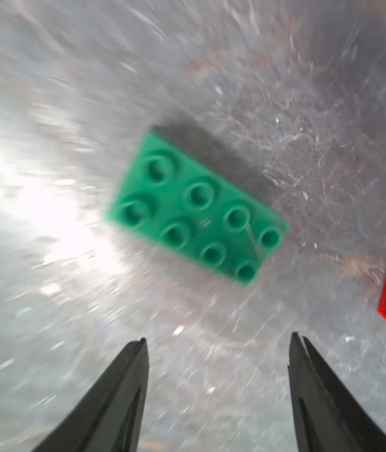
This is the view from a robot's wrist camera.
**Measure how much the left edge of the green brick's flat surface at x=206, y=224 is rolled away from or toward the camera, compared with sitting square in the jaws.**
15 degrees toward

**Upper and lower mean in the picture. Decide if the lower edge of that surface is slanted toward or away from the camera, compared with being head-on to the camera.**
Away

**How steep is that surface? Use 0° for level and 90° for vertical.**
7 degrees

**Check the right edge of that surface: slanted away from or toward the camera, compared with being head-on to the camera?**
Away

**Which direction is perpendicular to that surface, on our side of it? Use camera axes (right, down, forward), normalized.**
x=0.18, y=0.31, z=-0.93

